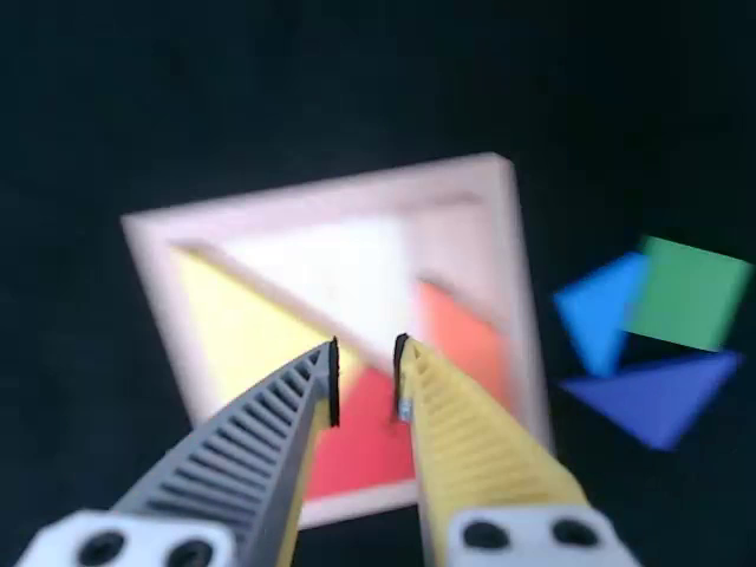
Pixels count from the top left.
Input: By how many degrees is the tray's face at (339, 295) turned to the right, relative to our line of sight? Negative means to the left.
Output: 2
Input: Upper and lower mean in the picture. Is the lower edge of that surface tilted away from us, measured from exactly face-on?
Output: Yes.
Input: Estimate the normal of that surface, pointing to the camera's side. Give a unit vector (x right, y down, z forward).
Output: [0.10, 0.24, -0.97]
